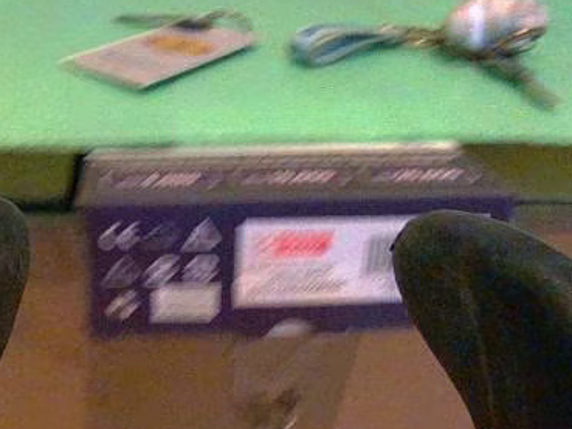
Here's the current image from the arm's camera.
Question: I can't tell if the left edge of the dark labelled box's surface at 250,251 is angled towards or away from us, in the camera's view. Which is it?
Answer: towards us

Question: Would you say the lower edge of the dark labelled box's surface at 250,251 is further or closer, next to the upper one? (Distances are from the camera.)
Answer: further

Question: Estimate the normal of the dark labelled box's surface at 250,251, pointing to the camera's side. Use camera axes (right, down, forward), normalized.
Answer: [0.20, 0.36, -0.91]

